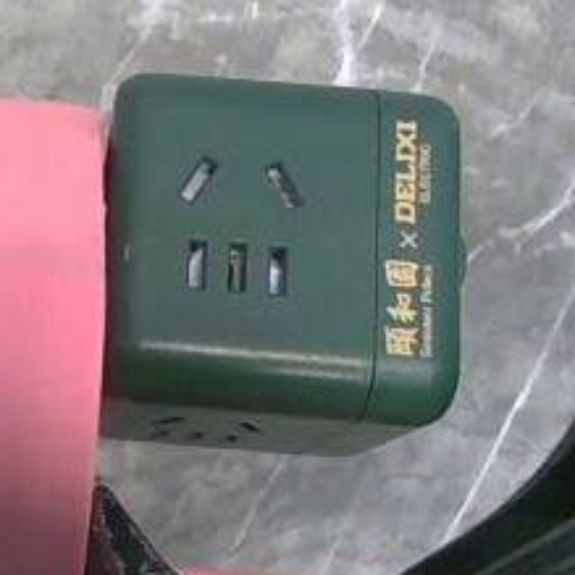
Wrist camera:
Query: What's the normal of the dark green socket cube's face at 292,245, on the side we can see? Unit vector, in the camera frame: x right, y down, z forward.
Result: [0.23, -0.32, -0.92]
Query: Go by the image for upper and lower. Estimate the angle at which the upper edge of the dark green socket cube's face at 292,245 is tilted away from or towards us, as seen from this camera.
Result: 22° away from us
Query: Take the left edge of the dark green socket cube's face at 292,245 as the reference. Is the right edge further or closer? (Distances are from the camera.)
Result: further
